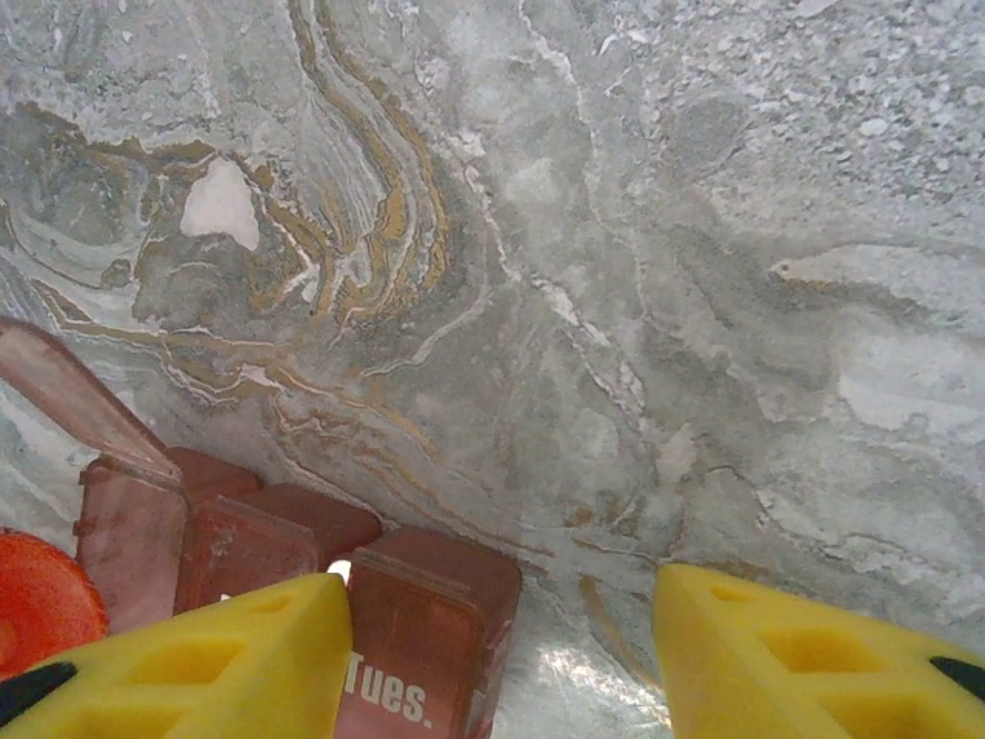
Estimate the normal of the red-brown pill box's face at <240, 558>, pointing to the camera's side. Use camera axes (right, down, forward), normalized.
x=-0.29, y=0.05, z=-0.96
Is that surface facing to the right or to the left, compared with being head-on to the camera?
Left.
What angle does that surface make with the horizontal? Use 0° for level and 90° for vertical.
3°.
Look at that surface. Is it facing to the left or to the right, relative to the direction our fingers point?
Left.
